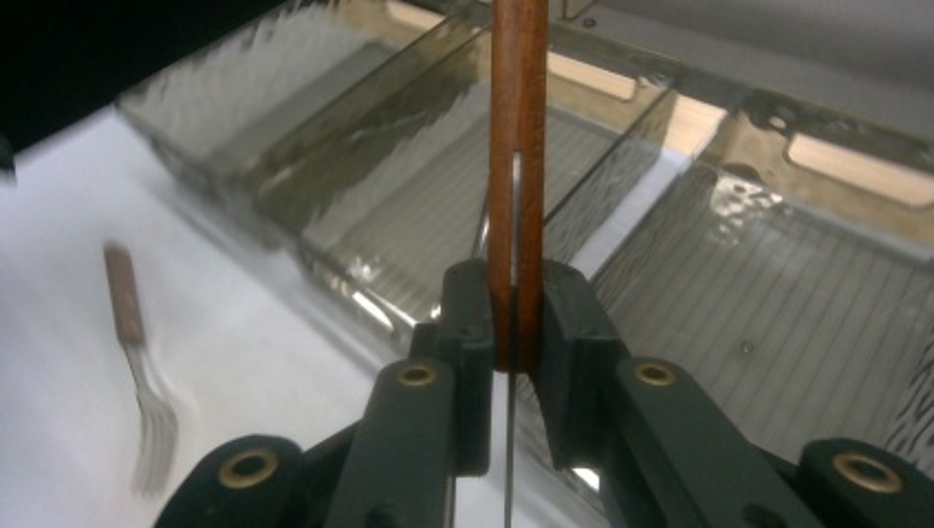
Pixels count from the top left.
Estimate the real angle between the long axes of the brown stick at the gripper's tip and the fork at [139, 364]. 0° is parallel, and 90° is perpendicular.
53 deg
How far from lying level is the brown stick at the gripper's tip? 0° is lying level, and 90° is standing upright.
40 deg
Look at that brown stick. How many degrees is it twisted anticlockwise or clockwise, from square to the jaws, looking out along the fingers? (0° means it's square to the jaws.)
0 deg
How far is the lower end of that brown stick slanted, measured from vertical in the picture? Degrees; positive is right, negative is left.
-1
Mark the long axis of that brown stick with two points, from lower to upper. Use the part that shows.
[513, 370] and [521, 0]
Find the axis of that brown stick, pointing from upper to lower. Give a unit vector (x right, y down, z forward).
x=-0.01, y=1.00, z=0.08
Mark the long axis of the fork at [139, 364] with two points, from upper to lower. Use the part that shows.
[111, 243] and [168, 487]
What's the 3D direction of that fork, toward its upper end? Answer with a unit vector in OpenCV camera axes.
x=-0.54, y=-0.65, z=0.53
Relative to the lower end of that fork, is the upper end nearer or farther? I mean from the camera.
Farther
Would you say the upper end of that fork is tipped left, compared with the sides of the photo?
Yes
